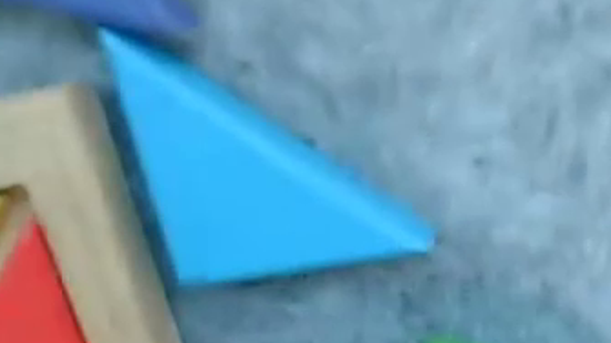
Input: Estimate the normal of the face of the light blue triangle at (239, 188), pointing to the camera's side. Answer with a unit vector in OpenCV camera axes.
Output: (-0.16, 0.25, -0.96)
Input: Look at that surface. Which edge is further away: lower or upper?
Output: the lower edge
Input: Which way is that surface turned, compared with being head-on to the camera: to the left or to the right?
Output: to the left
